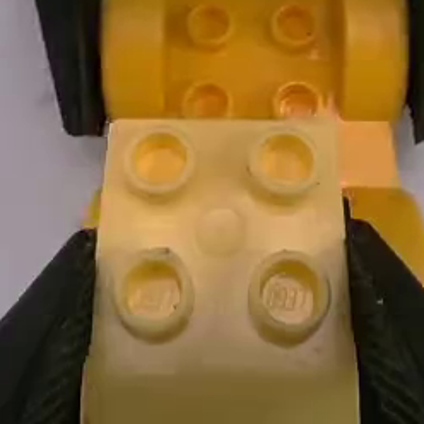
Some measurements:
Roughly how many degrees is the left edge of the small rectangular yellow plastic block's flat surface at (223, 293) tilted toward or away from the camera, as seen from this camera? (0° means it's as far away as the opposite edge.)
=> 4 degrees away.
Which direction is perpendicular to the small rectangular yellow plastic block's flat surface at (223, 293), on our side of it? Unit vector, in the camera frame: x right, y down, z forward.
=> x=-0.08, y=-0.19, z=-0.98
